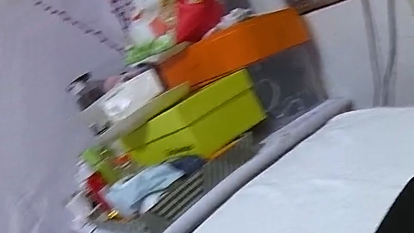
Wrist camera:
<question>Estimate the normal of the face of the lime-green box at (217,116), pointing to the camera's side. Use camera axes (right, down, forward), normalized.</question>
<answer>x=0.53, y=-0.18, z=-0.83</answer>
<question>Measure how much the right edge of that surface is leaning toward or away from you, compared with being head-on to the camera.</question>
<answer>Away from me by 34 degrees.</answer>
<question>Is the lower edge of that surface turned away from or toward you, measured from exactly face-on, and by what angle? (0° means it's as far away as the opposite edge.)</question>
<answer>Toward me by 12 degrees.</answer>
